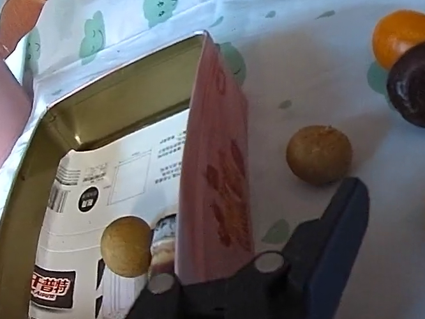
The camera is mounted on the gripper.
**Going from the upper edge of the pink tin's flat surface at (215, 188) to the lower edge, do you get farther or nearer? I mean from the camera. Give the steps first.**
Normal (right, down, forward): (0.84, -0.33, -0.44)
Result: nearer

